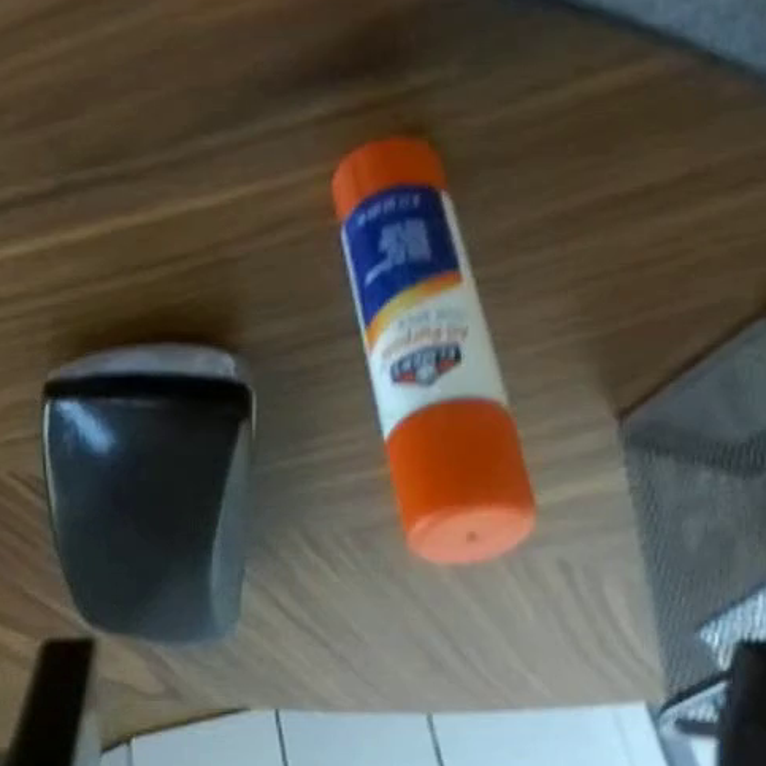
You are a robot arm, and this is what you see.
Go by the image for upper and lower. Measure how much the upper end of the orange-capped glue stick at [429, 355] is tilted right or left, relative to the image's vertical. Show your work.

Ends: upper [379, 140]; lower [478, 561]
Result: 13° left

